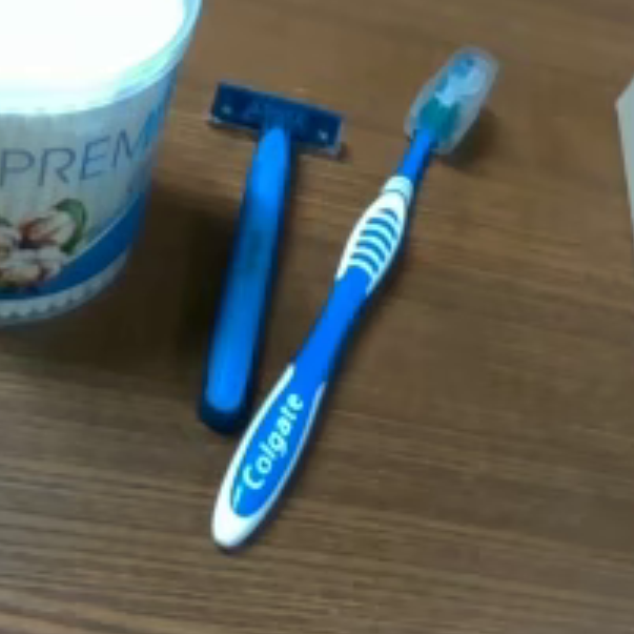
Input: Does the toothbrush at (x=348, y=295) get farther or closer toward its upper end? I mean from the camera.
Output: Farther
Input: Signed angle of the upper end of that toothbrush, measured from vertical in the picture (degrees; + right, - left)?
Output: 27
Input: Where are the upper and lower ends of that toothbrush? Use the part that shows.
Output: (x=474, y=47) and (x=220, y=546)
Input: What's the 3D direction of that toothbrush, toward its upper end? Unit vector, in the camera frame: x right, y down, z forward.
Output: (0.37, -0.70, 0.61)
